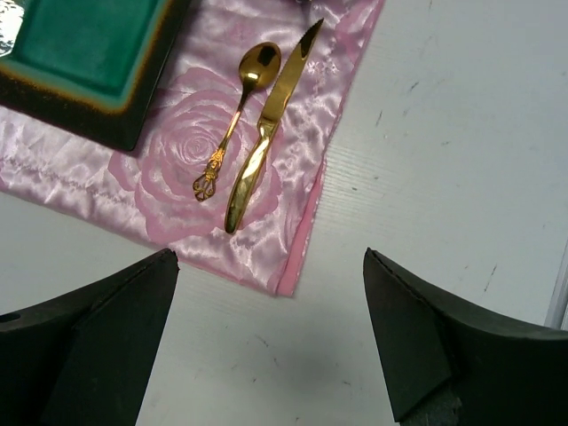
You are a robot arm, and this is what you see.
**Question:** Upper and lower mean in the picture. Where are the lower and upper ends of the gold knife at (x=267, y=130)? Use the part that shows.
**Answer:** (x=226, y=231) and (x=314, y=15)

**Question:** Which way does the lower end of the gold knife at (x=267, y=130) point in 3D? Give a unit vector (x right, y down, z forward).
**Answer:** (-0.37, 0.93, -0.03)

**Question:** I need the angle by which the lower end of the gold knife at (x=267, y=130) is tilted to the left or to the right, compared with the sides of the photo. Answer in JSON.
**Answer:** {"direction": "left", "degrees": 22}

